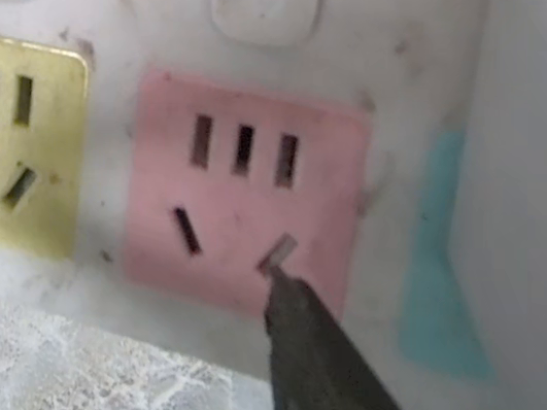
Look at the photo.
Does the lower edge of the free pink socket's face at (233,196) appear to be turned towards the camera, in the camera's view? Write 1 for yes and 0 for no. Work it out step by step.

Normal (right, down, forward): (-0.06, 0.48, -0.88)
Result: 0

